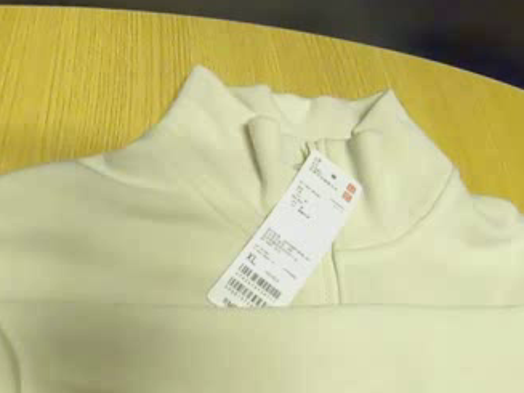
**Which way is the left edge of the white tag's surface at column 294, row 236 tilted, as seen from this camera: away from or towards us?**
towards us

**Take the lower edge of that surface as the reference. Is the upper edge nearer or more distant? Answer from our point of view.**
more distant

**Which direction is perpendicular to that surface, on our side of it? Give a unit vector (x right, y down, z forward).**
[0.29, -0.40, -0.87]

